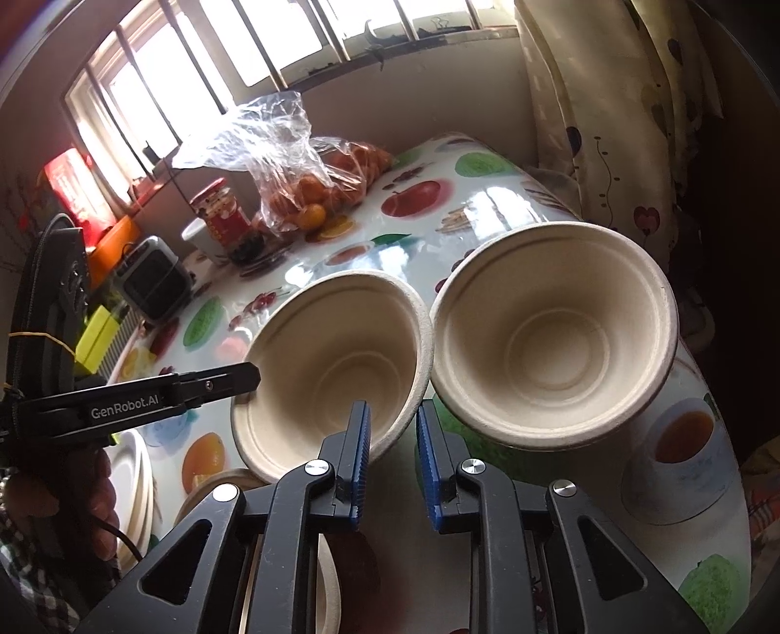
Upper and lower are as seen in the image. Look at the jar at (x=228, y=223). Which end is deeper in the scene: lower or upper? the lower end
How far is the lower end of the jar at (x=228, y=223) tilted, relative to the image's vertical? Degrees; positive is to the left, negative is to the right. -34
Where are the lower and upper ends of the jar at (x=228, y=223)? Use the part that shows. (x=253, y=259) and (x=205, y=187)
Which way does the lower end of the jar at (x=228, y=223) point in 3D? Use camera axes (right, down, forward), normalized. x=0.32, y=0.66, z=0.68
